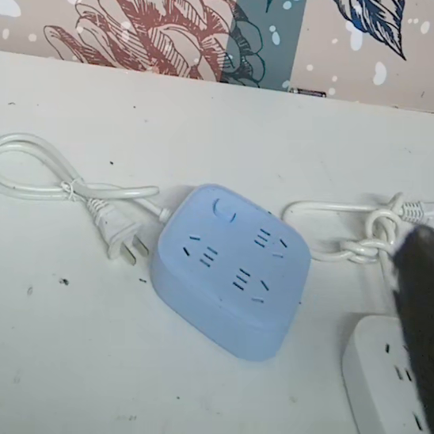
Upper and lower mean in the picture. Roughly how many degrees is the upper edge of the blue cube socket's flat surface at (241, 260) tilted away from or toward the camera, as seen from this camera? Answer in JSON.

{"direction": "away", "degrees": 42}

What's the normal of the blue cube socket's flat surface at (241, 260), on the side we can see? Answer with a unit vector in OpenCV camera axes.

[0.24, -0.69, -0.68]

